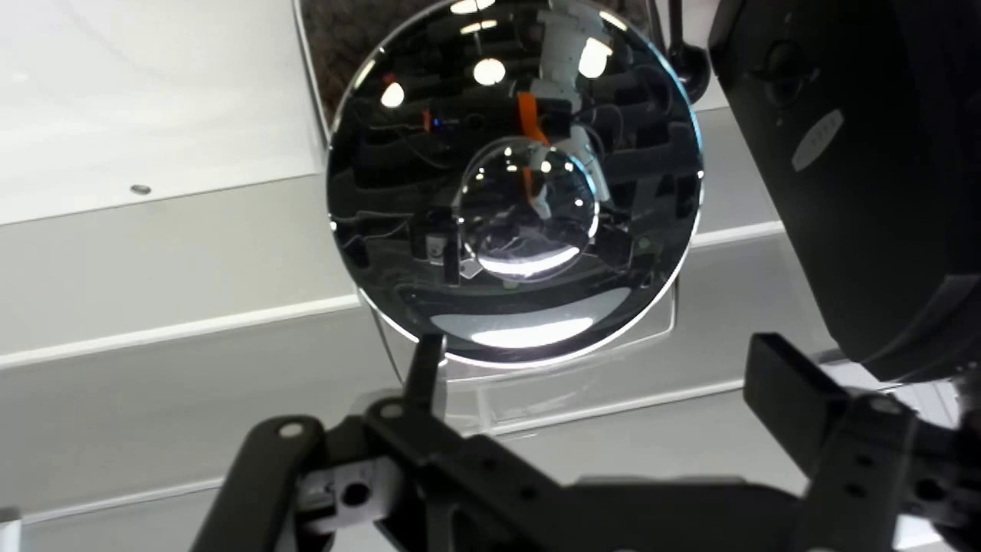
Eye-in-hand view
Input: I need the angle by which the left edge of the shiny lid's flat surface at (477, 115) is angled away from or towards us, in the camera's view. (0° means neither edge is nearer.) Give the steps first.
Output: Normal (right, down, forward): (0.13, 0.32, -0.94)
Result: towards by 6°
